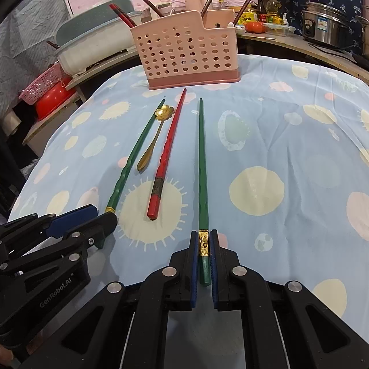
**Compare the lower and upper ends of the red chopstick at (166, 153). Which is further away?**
the upper end

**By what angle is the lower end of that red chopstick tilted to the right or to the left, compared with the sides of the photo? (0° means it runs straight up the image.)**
to the left by 15°

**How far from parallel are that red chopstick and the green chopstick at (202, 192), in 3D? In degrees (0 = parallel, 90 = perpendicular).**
4°

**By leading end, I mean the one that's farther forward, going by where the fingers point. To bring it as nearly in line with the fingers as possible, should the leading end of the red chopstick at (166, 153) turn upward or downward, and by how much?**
turn it downward by 41°

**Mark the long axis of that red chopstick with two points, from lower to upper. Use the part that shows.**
(151, 220) and (185, 88)

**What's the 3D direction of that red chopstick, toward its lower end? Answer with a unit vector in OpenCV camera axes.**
[-0.10, 0.80, -0.59]

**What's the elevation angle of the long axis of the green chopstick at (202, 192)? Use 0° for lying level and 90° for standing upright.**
2°

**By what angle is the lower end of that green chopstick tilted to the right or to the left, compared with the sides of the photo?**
to the right by 1°

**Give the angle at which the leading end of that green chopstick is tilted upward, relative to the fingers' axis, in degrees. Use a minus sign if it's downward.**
40

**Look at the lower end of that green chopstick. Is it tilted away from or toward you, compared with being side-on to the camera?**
toward me

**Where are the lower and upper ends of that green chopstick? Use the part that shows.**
(205, 286) and (201, 98)

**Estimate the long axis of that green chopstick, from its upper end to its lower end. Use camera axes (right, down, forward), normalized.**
[-0.04, 0.79, -0.62]

